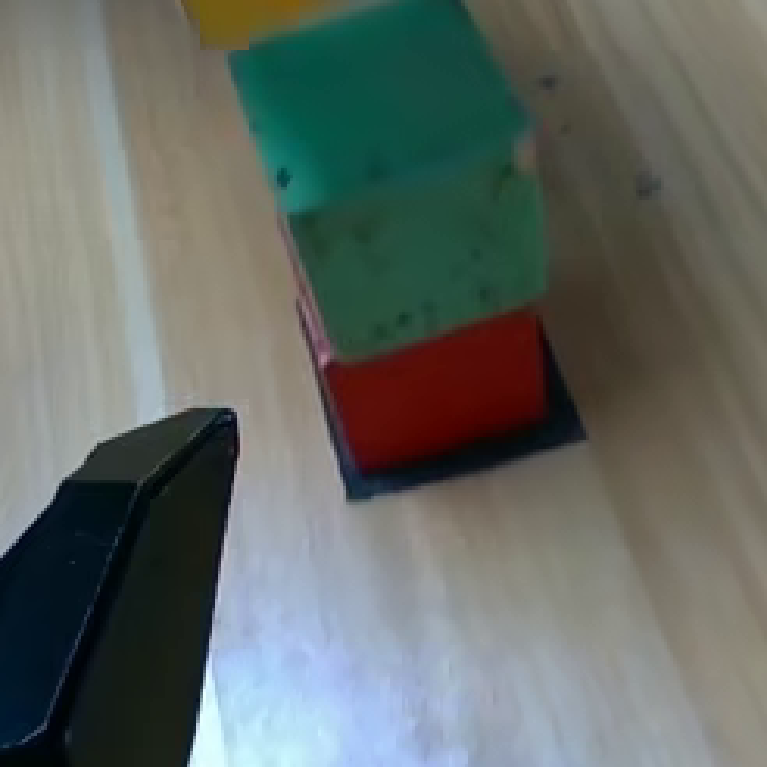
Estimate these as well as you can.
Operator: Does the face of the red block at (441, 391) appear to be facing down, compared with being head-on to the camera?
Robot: Yep
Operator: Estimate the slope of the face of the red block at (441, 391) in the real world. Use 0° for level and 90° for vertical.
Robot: 89 degrees
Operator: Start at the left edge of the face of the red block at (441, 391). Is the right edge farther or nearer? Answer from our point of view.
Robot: Farther
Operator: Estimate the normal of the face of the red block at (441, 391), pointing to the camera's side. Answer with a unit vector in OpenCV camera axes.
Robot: (0.24, 0.75, -0.62)
